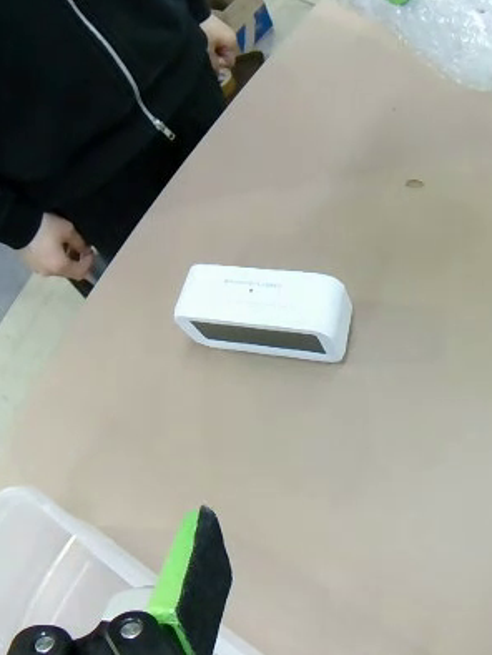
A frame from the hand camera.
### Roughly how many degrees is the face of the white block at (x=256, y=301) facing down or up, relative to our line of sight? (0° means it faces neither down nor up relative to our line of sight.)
up by 24°

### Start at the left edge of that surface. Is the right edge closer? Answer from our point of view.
yes

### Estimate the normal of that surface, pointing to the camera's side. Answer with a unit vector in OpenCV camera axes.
x=-0.32, y=-0.35, z=-0.88

